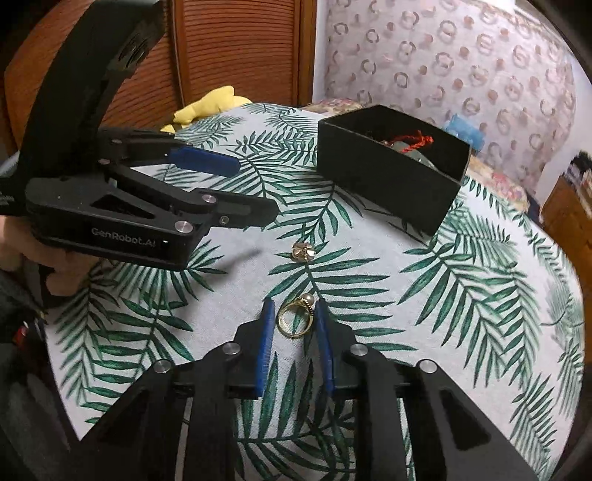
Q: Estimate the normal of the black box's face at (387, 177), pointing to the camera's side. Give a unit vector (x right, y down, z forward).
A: (-0.67, 0.58, -0.47)
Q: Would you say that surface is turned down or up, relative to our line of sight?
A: down
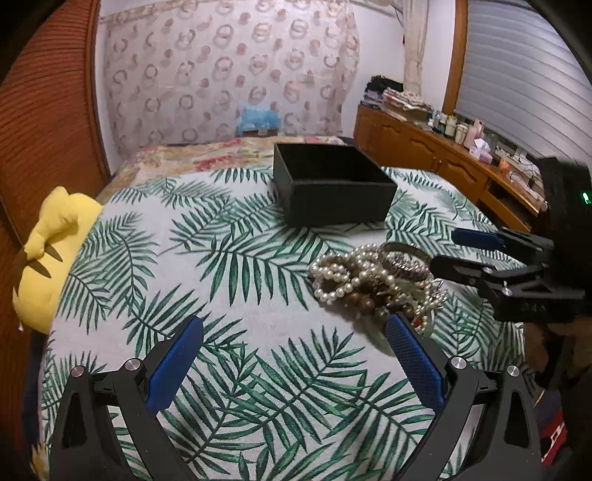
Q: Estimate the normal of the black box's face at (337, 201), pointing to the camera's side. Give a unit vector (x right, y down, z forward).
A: (0.21, 0.69, -0.70)
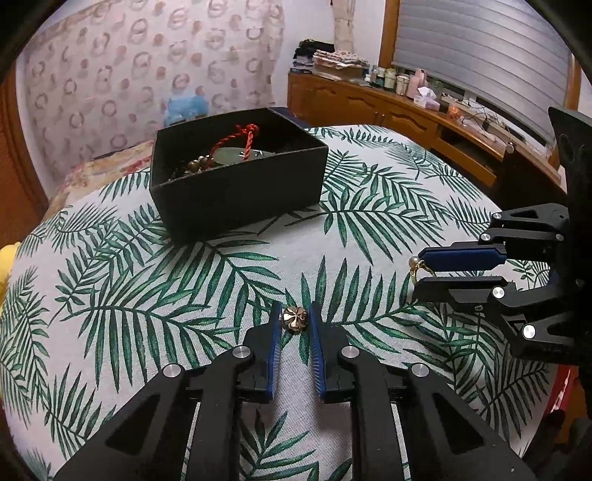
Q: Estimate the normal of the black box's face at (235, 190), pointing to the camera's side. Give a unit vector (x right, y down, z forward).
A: (0.47, 0.69, -0.55)
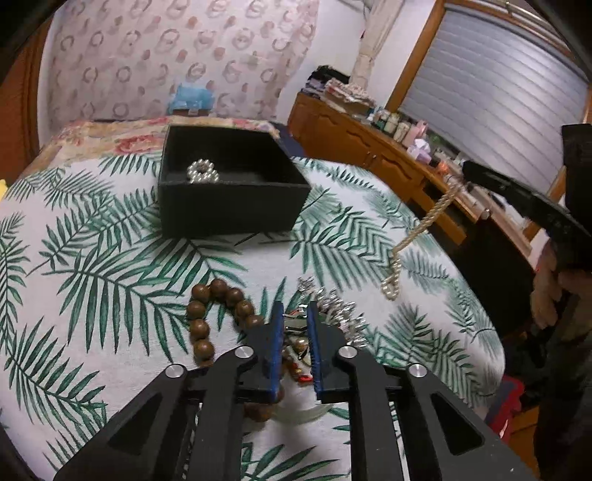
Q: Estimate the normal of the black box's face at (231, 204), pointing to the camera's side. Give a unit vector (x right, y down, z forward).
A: (0.38, 0.75, -0.55)
